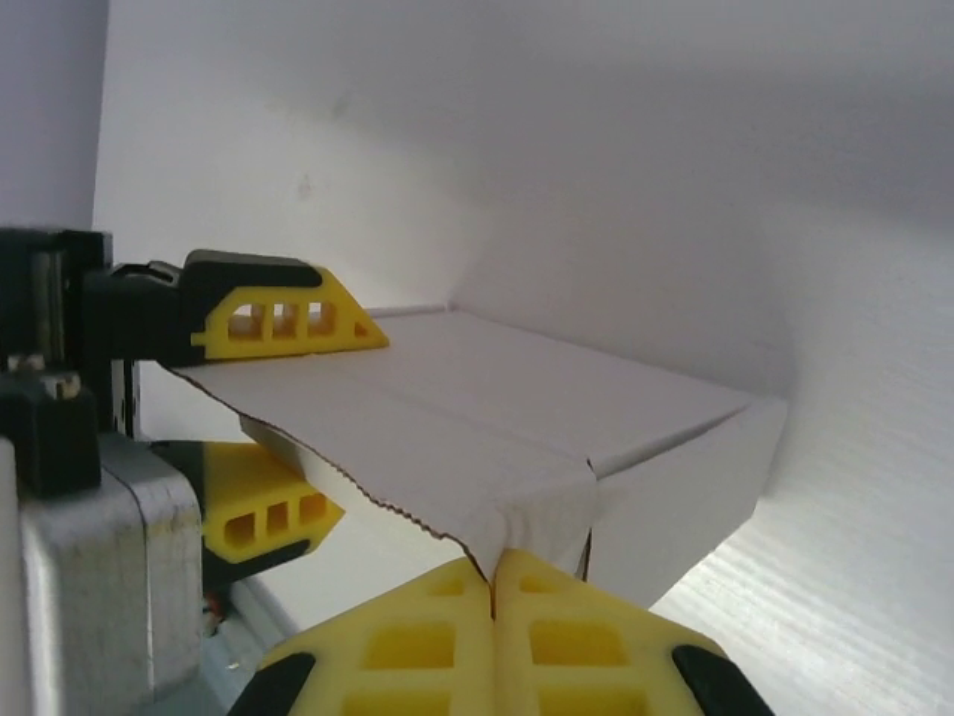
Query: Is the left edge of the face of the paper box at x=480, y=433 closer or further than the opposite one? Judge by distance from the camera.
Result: Closer.
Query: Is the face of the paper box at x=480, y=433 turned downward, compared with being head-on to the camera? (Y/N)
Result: N
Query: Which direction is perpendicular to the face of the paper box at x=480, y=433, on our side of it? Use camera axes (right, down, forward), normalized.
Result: x=0.12, y=-0.96, z=-0.23
